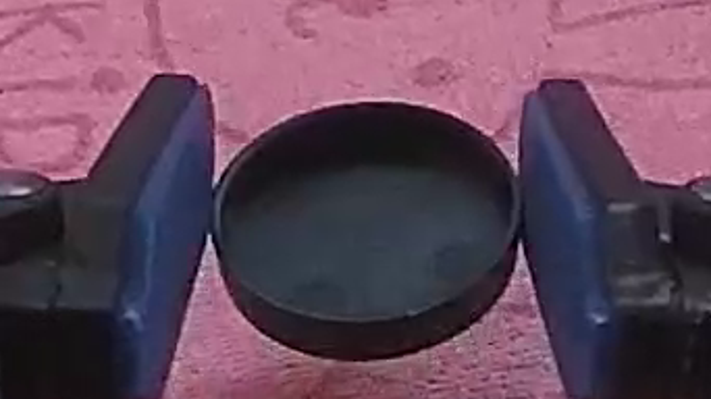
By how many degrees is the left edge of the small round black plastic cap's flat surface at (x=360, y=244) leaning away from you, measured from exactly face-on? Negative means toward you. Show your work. Normal (right, down, forward): (-0.07, -0.75, -0.66)
Result: 5
